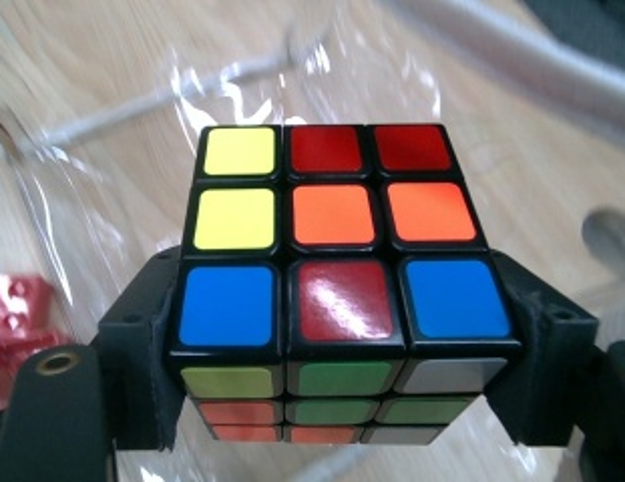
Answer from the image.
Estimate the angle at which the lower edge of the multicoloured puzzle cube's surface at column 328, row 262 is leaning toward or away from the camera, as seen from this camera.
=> 32 degrees toward the camera
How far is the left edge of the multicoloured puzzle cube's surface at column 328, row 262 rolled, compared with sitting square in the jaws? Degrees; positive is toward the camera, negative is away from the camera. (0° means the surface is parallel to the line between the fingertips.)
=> -1
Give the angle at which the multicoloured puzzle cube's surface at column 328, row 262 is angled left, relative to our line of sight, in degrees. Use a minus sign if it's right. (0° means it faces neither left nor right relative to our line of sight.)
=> -4
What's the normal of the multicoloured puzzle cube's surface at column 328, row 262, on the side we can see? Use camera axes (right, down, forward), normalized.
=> [0.03, -0.57, -0.82]
